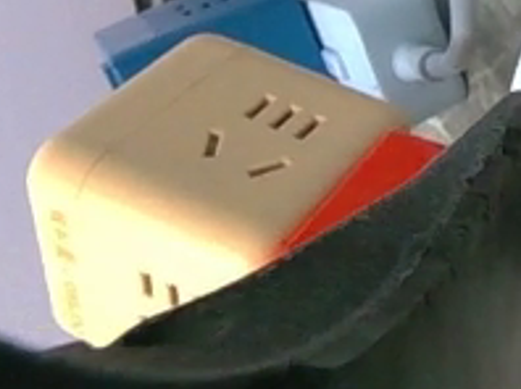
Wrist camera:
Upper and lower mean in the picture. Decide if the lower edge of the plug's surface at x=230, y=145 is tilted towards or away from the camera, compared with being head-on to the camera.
Towards.
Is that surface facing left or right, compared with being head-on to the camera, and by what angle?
9° left.
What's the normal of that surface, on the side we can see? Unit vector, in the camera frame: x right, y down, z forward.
(-0.10, -0.71, -0.69)
